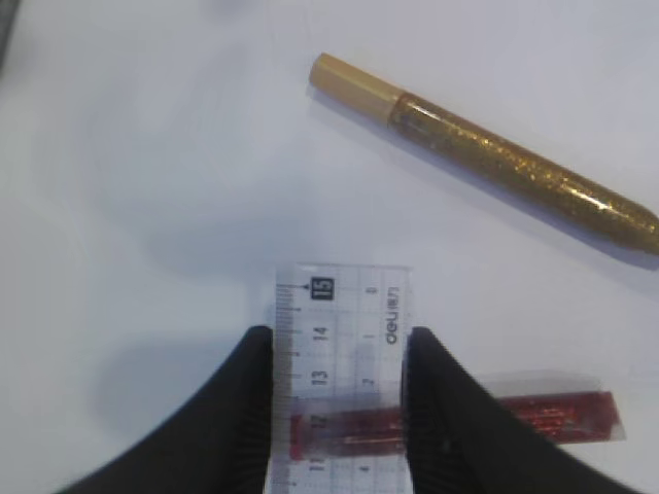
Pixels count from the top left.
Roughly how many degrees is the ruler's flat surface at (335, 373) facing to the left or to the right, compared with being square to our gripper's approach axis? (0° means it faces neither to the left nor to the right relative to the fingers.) 1 degree to the left
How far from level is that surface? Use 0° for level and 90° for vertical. 11 degrees
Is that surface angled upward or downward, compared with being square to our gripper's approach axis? Upward
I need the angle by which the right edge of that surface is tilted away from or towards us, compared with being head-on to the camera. 1 degree towards us
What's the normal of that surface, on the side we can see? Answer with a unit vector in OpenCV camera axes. [-0.03, 0.06, -1.00]
